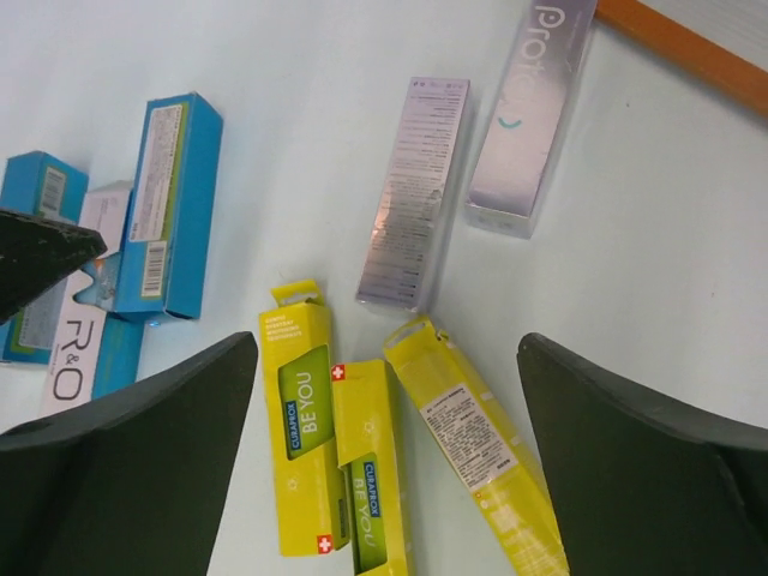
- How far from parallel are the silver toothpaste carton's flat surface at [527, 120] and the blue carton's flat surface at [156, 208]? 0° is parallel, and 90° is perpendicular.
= 1 deg
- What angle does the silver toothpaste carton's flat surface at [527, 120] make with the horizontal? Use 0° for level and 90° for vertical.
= 0 deg
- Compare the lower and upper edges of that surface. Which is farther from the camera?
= the upper edge
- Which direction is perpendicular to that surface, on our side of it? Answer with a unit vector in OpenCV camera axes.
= x=-0.28, y=-0.25, z=-0.93
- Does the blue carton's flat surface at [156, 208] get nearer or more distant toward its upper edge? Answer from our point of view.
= more distant
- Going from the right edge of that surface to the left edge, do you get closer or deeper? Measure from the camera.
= deeper
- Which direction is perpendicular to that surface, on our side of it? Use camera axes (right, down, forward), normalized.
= x=-0.26, y=-0.24, z=-0.94
